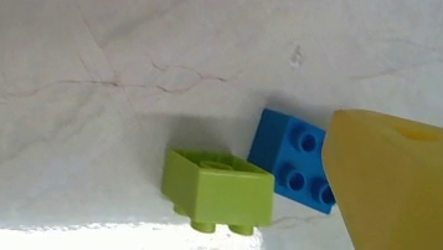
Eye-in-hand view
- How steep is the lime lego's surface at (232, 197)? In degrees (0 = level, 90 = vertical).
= 1°.
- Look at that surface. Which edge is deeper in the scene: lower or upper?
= The lower edge.
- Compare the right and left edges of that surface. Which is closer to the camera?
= The left edge.
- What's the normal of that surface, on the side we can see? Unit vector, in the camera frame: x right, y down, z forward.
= (0.47, 0.17, -0.87)
